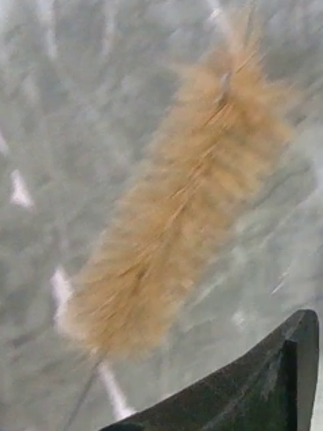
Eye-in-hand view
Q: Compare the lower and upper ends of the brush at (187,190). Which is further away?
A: Lower
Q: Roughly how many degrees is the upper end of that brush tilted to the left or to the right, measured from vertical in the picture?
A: Right by 28°
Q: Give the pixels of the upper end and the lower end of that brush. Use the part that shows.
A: (272,30) and (100,357)
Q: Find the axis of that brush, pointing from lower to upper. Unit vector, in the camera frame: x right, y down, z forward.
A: x=0.40, y=-0.81, z=-0.42
